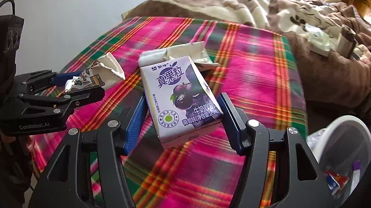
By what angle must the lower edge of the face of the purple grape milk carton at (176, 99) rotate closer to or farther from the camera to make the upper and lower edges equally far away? Turn it 28 degrees farther from the camera
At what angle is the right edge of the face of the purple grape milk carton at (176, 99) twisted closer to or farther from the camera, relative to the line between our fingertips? 3 degrees closer to the camera
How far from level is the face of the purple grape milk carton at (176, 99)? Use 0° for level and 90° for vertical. 8 degrees
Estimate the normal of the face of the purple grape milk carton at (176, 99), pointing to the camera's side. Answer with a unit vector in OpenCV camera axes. x=-0.02, y=-0.44, z=-0.90
